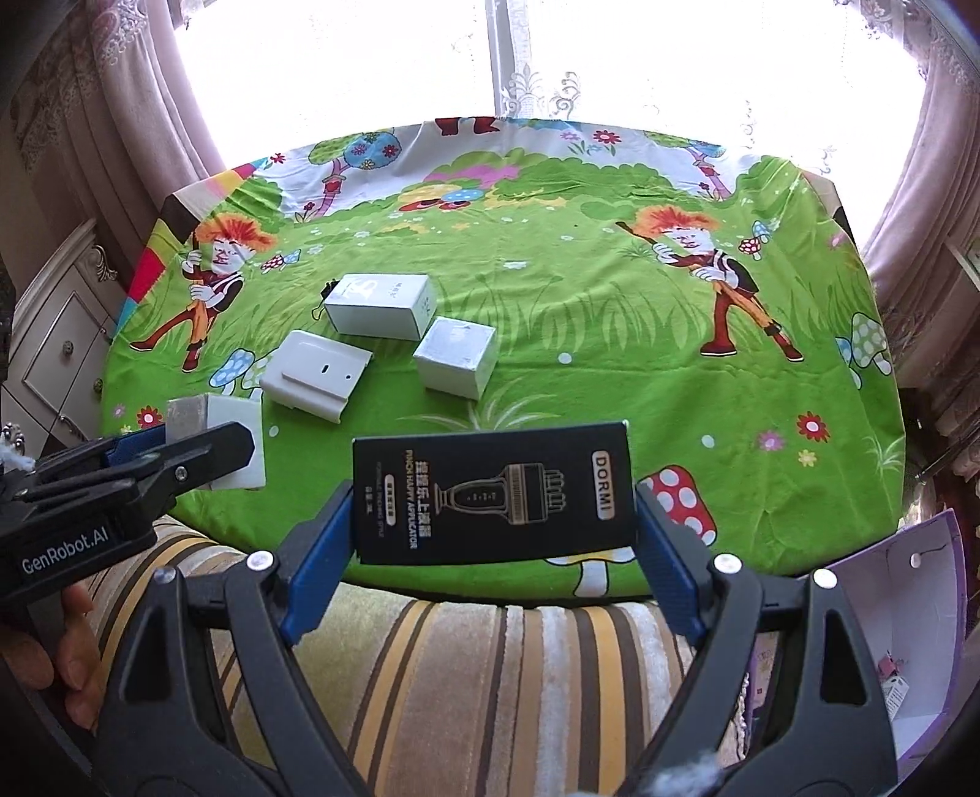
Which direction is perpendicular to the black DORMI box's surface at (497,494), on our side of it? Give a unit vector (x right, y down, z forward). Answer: [-0.02, -0.28, -0.96]
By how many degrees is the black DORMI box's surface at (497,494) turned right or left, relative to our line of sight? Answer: 0 degrees
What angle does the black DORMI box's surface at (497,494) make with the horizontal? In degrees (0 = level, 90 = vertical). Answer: 18 degrees
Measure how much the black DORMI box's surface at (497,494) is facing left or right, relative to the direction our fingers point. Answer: 1 degree left
